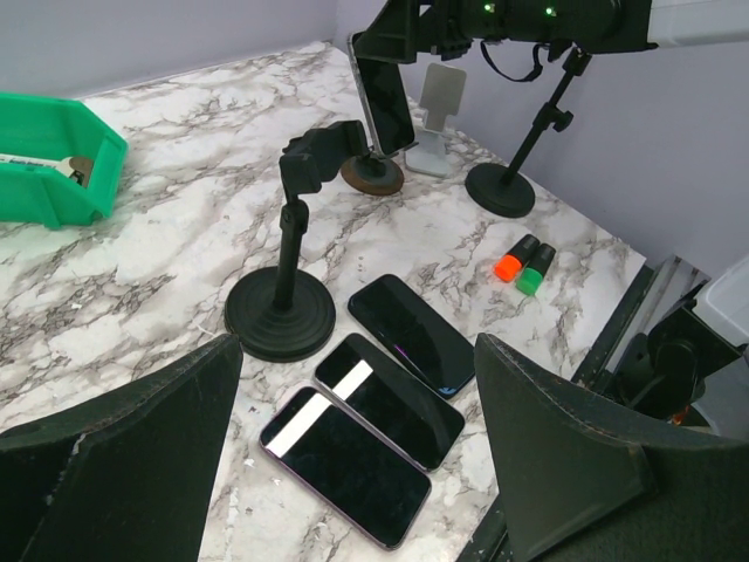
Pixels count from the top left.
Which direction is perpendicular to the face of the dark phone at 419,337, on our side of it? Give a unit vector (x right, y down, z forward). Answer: x=0.23, y=-0.62, z=-0.75
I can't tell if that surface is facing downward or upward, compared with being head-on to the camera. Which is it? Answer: up
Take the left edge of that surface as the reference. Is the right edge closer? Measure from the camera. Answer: no
